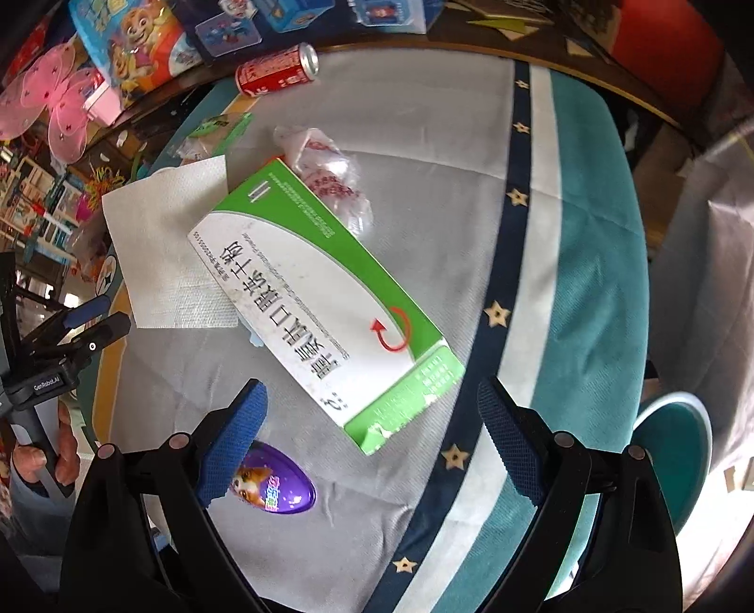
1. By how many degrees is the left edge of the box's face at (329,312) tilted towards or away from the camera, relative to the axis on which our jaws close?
2° towards
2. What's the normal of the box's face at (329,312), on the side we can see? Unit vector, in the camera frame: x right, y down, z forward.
(0.05, -0.06, -1.00)
